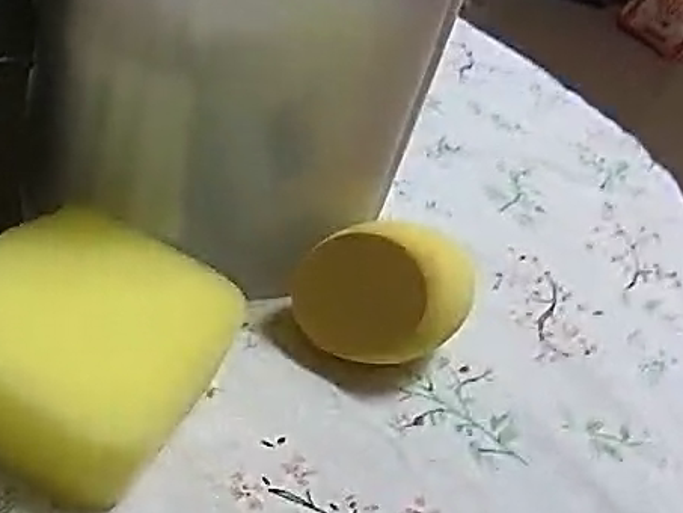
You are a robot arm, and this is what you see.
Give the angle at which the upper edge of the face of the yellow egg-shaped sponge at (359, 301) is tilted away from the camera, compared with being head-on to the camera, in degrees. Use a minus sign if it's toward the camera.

-4

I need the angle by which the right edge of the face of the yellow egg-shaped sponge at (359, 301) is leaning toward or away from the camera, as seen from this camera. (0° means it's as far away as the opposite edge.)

7° toward the camera

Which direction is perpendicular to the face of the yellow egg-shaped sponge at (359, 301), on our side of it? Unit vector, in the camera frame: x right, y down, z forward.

x=-0.15, y=0.02, z=-0.99

